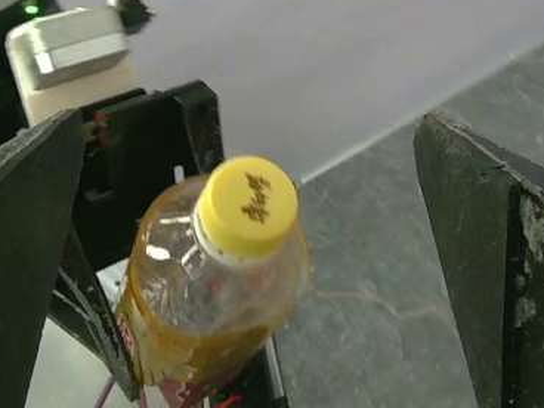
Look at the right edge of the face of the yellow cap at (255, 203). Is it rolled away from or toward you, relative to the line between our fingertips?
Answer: away from me
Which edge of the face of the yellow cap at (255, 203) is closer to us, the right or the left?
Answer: the left edge
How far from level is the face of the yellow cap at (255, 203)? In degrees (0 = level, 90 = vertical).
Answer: 48 degrees
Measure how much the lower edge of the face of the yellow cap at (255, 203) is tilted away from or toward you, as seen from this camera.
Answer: toward me by 21 degrees
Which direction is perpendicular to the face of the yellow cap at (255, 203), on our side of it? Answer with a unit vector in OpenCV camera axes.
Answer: [0.21, -0.36, -0.91]
